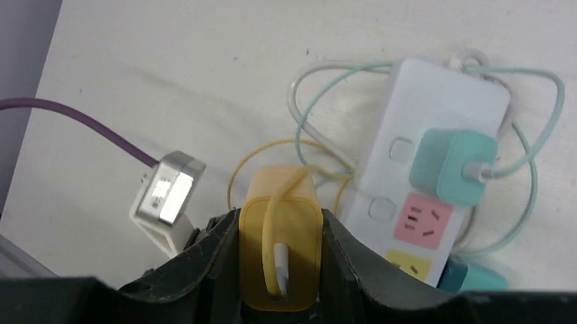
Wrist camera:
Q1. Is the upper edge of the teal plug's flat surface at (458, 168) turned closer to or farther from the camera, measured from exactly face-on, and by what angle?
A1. closer to the camera by 10°

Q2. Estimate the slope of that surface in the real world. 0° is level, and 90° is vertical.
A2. 27°

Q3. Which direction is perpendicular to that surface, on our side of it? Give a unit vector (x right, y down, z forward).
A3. [0.05, 0.14, -0.99]

